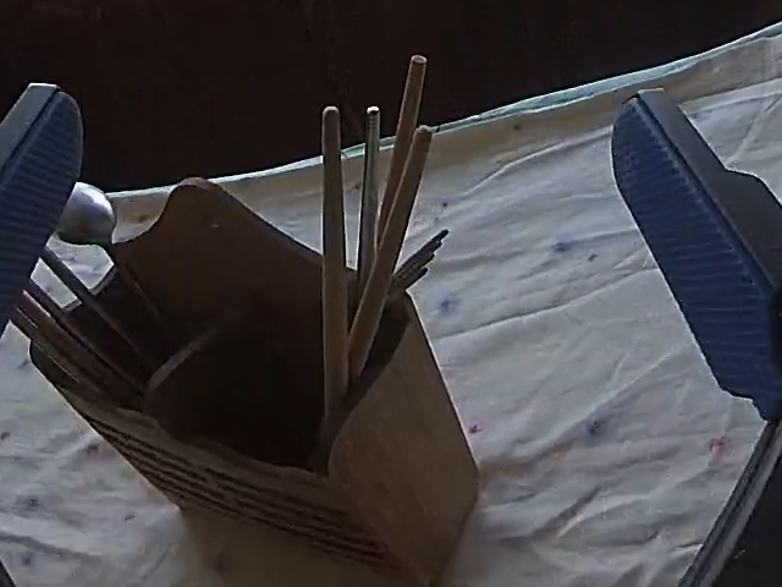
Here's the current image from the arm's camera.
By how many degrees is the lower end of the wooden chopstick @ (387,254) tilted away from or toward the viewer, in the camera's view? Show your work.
Ends: lower (348,379); upper (424,126)
Axis, upper to lower (right, down, forward): [-0.24, 0.81, 0.53]
Result: away by 30 deg
